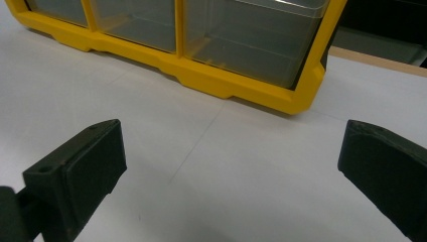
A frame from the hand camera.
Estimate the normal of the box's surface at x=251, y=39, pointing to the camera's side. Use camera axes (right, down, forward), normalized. [-0.44, 0.61, -0.66]
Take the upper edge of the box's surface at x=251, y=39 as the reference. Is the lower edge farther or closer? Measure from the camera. Farther.
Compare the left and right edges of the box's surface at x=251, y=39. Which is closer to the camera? The right edge.
